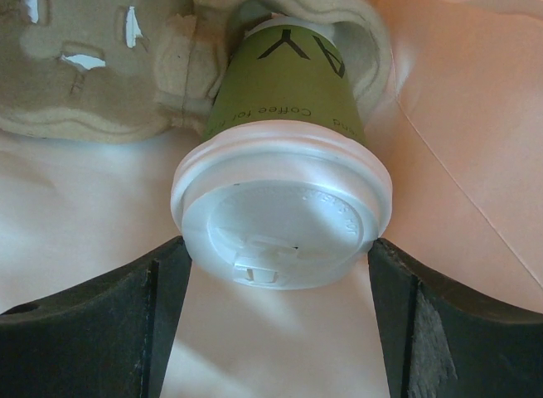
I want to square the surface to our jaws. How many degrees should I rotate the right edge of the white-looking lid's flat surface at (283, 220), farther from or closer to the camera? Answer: turn it 1° farther from the camera
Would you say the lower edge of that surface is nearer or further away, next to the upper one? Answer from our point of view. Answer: further away
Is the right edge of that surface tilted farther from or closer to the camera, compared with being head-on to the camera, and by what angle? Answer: 3° closer to the camera
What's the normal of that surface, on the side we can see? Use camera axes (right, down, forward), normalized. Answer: (-0.06, 0.67, -0.74)
